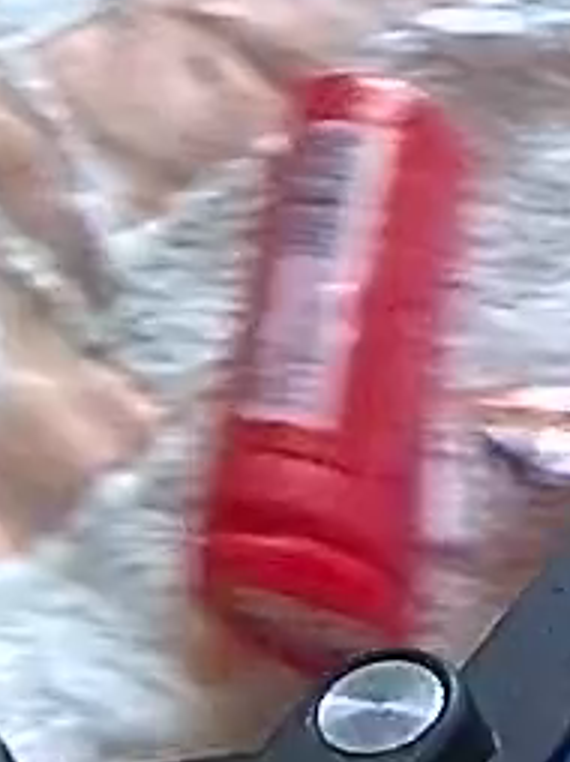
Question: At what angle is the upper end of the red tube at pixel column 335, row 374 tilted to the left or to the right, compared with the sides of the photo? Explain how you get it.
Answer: Ends: upper column 395, row 83; lower column 296, row 667
Result: right by 10 deg

